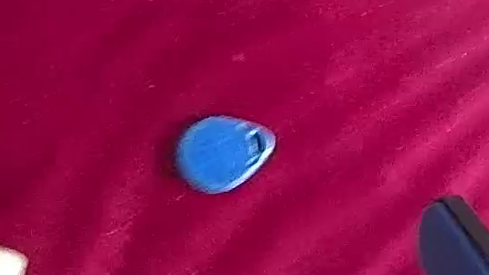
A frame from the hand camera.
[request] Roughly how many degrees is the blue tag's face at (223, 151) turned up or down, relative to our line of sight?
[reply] 10° up.
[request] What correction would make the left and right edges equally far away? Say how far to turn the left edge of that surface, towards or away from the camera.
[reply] Turn it 2° away from the camera.
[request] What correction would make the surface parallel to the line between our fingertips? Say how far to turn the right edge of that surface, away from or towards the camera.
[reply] Turn it 1° away from the camera.
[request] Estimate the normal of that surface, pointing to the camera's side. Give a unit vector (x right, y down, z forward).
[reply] [0.07, -0.19, -0.98]
